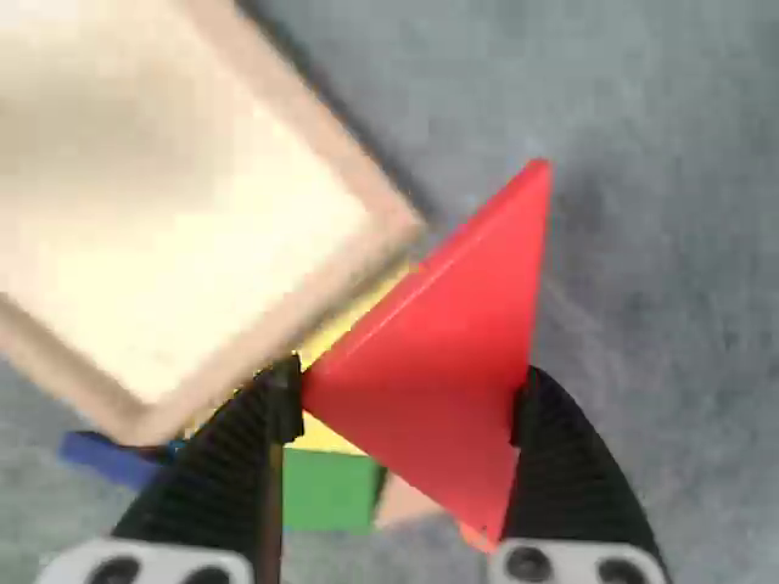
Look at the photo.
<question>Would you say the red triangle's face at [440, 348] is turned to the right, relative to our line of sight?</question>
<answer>yes</answer>
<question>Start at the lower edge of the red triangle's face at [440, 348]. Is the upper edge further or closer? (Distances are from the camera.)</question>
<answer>closer</answer>
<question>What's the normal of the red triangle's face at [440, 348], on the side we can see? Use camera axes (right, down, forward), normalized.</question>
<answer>(0.16, 0.37, -0.91)</answer>
